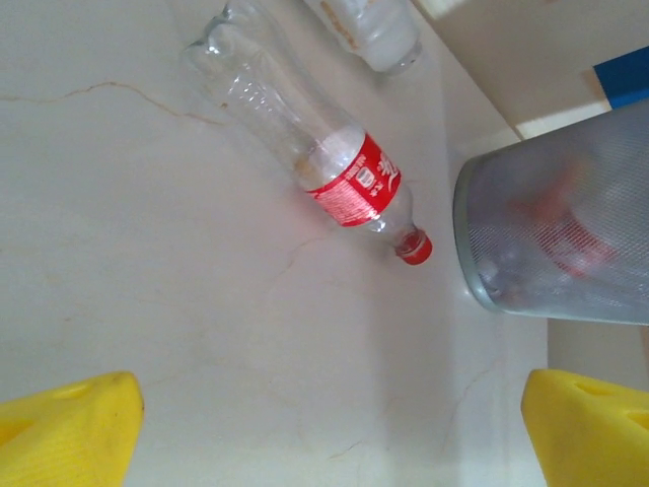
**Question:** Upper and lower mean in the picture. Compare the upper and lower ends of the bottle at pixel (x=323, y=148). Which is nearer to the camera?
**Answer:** Upper.

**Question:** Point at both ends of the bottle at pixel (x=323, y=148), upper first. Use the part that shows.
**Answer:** (x=206, y=26) and (x=428, y=257)

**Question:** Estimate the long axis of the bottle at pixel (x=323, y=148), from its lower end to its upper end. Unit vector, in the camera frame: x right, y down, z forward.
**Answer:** [-0.65, -0.56, -0.51]

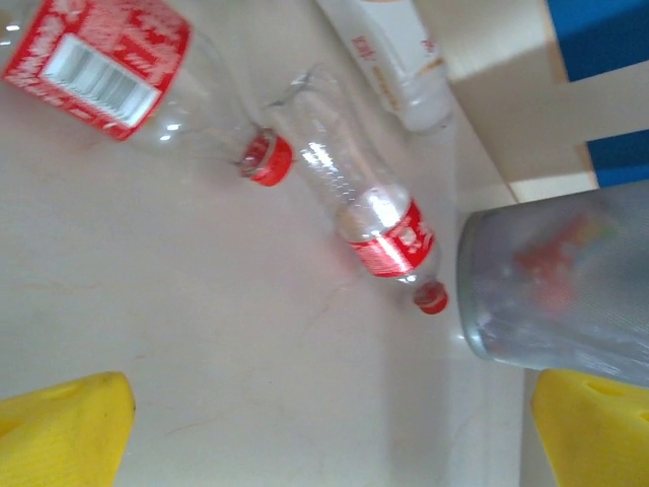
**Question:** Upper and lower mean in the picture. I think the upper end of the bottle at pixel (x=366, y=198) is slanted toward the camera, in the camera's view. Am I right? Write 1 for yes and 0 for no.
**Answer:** 1

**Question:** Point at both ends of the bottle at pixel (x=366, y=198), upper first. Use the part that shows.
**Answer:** (x=288, y=85) and (x=442, y=310)

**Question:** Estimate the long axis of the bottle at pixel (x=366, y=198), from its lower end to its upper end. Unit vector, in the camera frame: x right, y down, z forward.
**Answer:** [-0.55, -0.67, -0.50]

